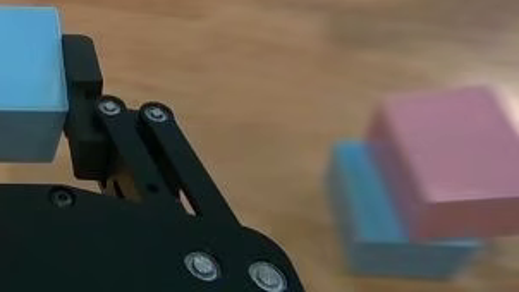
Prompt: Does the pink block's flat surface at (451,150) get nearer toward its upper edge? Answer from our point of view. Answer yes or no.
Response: no

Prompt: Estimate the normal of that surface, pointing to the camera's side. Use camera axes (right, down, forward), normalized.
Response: x=0.05, y=-0.45, z=-0.89

